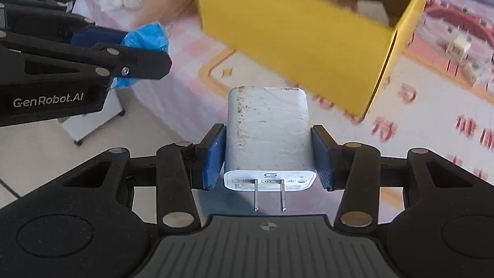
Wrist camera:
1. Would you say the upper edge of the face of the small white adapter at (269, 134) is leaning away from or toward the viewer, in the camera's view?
Away
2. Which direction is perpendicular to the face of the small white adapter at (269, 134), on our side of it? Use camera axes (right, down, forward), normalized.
[0.03, -0.47, -0.88]
